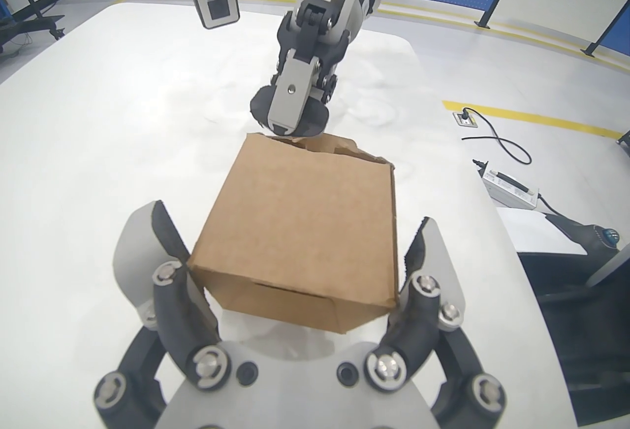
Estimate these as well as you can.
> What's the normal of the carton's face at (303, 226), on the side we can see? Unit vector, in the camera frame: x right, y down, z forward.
x=0.16, y=-0.54, z=-0.83
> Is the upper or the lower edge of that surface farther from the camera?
upper
